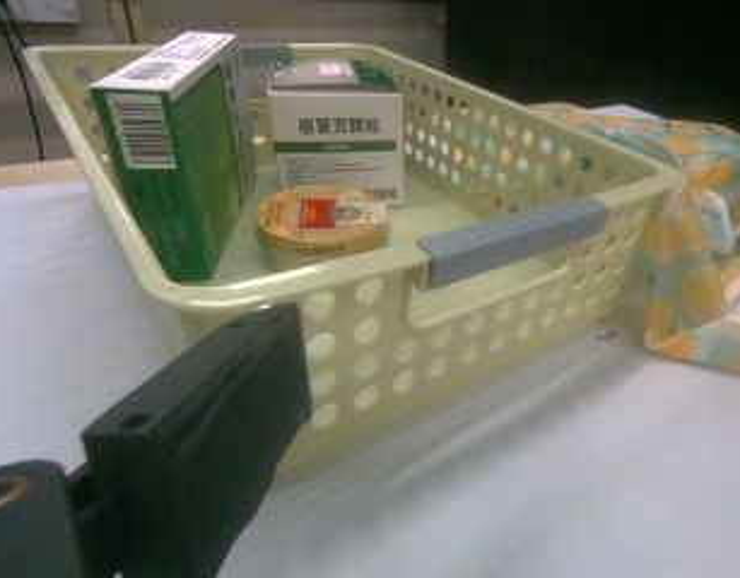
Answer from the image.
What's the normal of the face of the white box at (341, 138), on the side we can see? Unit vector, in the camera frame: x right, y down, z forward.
x=0.10, y=0.55, z=-0.83
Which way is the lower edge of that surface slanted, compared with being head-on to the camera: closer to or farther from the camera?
farther
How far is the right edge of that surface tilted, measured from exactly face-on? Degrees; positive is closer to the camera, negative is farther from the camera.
-3
